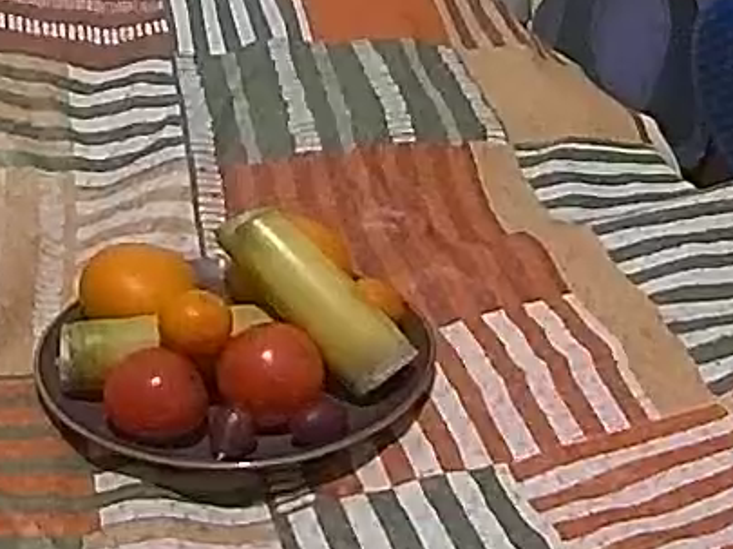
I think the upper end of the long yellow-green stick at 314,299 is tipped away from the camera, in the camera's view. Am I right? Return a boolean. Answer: true
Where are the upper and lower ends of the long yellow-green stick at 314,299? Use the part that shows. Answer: 235,217 and 394,377
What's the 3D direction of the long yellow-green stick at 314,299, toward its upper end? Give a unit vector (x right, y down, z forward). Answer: x=-0.68, y=-0.70, z=0.20
